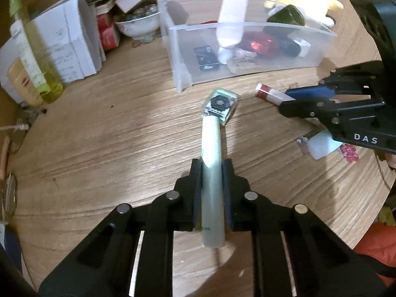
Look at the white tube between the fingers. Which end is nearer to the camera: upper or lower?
lower
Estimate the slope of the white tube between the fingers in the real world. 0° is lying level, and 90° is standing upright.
2°
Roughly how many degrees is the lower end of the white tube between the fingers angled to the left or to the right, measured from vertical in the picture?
2° right
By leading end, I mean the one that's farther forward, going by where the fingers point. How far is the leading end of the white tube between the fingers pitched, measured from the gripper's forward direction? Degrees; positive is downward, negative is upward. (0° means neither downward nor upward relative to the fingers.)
-41
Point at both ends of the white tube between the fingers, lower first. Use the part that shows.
(214, 248) and (210, 115)
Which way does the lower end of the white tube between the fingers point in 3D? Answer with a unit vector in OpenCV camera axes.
[-0.01, 0.90, -0.43]
